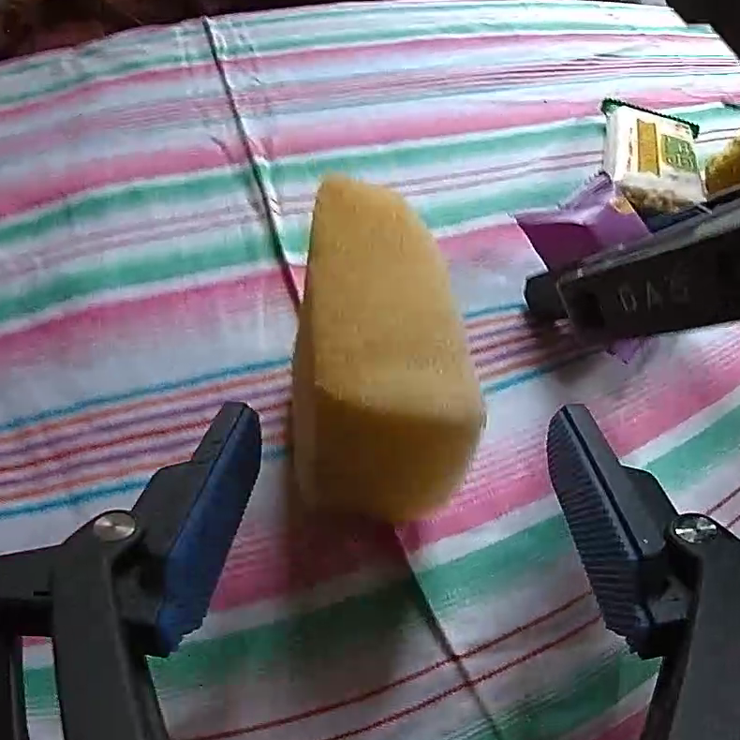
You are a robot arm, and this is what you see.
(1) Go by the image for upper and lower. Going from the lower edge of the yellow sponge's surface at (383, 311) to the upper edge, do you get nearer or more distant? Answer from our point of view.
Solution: more distant
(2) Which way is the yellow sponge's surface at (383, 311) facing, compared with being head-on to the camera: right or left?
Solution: right
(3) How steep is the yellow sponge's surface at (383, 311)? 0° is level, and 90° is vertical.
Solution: 7°
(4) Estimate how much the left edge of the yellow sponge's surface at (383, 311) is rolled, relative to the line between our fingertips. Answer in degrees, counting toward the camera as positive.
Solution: 12
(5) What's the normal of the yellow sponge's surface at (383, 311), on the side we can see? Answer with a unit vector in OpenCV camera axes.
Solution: x=0.18, y=-0.56, z=-0.81
